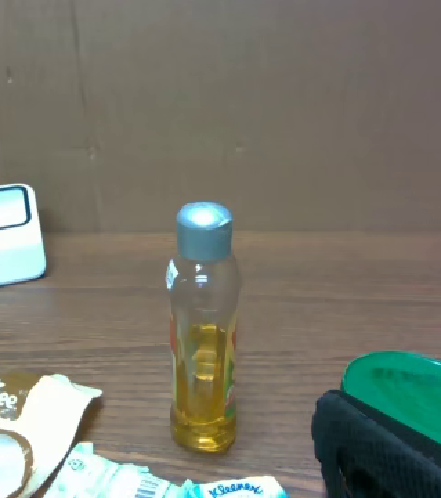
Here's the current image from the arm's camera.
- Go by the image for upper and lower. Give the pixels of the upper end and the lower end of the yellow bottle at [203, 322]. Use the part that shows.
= [204, 202] and [202, 451]
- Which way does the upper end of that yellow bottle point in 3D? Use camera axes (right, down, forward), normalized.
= (0.02, -0.94, -0.33)
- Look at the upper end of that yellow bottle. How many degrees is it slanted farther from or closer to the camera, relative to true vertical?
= 7° farther.
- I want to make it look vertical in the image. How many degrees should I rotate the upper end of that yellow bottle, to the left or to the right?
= 0°.
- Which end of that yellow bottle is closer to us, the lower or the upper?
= Upper.
